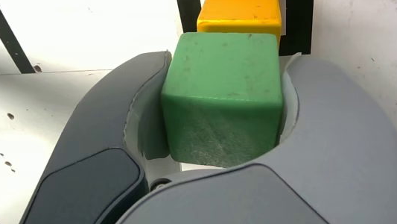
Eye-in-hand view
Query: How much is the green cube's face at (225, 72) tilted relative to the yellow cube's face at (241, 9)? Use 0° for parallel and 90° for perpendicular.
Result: 9 degrees
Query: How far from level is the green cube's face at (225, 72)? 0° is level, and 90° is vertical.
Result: 78 degrees
